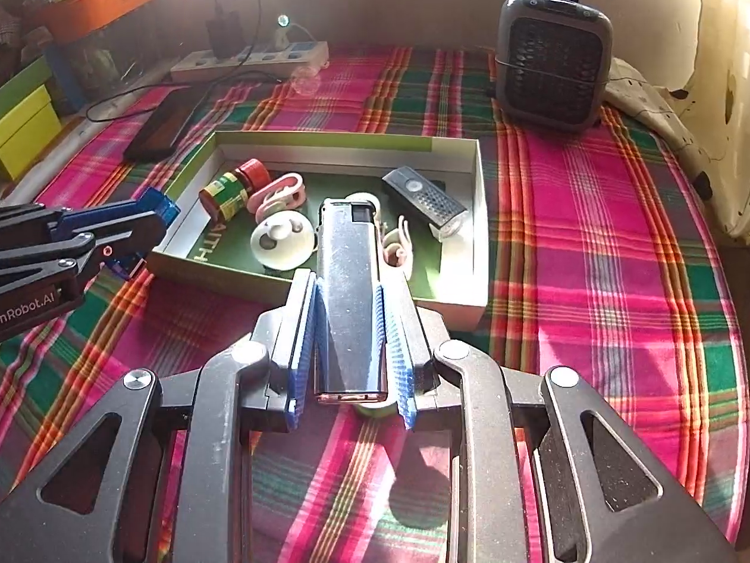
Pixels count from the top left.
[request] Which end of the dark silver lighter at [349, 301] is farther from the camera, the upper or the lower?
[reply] The upper end.
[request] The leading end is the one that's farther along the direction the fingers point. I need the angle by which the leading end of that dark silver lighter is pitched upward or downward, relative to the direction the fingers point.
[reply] 38 degrees upward.
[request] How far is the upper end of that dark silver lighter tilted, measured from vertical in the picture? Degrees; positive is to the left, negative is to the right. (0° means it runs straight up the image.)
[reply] 2
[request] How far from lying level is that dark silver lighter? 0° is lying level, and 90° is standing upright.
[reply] 10 degrees.
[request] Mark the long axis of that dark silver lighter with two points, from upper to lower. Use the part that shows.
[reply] [345, 198] and [353, 403]
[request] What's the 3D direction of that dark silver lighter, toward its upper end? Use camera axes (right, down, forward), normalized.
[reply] x=-0.07, y=-0.92, z=0.38
